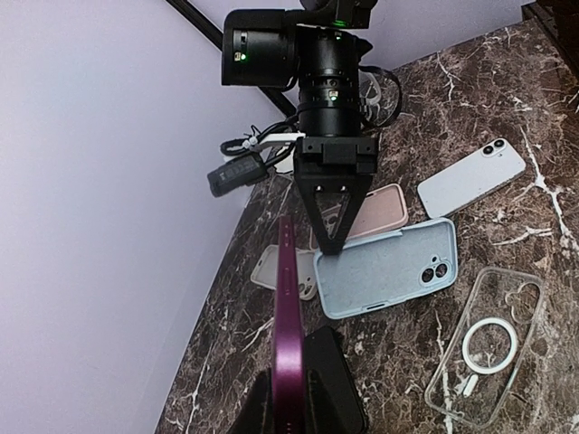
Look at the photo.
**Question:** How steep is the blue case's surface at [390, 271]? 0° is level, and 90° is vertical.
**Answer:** 63°

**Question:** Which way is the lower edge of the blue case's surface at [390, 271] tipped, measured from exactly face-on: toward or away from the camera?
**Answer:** away

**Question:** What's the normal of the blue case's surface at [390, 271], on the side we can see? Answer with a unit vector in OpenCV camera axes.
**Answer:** x=0.01, y=0.14, z=-0.99

